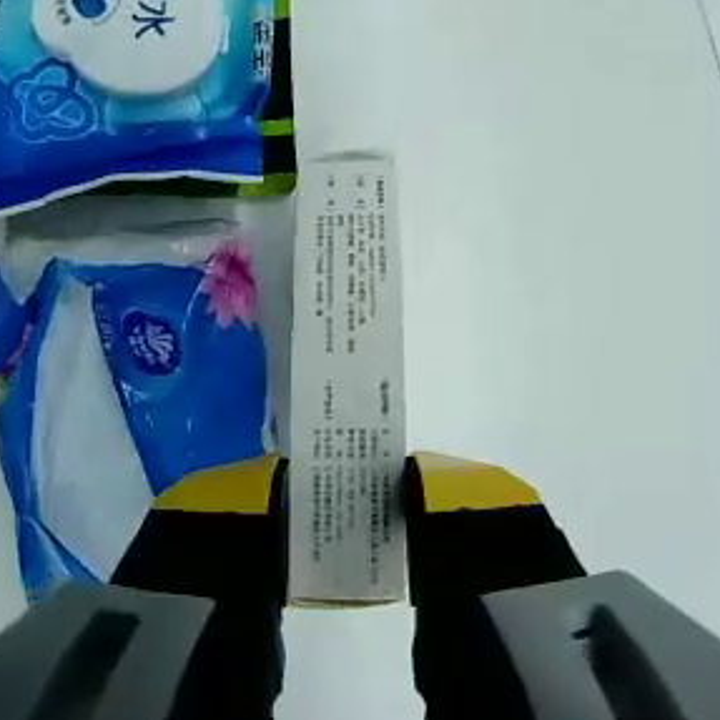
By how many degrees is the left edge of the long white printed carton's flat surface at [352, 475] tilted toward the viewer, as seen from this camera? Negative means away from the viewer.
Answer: 0
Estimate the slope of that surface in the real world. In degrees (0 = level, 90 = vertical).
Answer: 26°
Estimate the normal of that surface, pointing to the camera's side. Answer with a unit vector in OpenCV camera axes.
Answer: (0.01, -0.33, -0.94)
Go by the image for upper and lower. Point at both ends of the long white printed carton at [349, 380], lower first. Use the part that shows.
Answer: [351, 606] and [347, 151]
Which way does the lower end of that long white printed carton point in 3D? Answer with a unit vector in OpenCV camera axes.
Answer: (0.02, 0.95, -0.30)
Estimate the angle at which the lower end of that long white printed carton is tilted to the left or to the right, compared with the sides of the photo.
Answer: to the right by 1°
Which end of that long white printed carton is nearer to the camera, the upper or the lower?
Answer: the lower end
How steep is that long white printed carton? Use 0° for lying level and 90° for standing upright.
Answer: 23°
